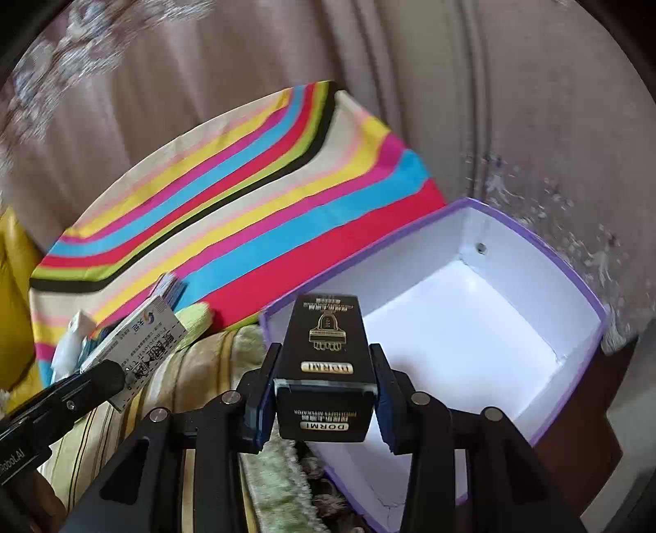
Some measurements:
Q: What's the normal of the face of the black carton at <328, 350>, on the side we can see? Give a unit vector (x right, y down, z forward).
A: (0.07, -0.94, -0.32)
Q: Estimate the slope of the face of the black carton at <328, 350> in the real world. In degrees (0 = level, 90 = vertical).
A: 32 deg
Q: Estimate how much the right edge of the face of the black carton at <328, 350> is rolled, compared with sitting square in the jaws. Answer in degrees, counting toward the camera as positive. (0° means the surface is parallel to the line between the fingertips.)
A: -3
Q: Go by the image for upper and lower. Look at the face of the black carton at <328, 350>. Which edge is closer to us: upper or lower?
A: the lower edge
